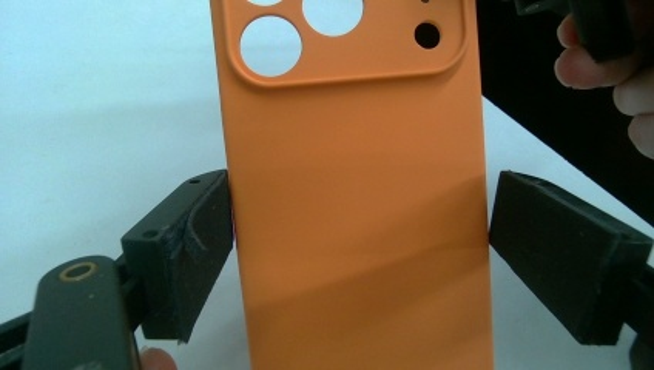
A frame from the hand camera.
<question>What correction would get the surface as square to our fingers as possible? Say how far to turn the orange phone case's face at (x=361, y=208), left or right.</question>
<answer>Turn it 2° left</answer>
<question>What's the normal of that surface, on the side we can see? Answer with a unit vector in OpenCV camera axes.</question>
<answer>(0.03, -0.03, -1.00)</answer>
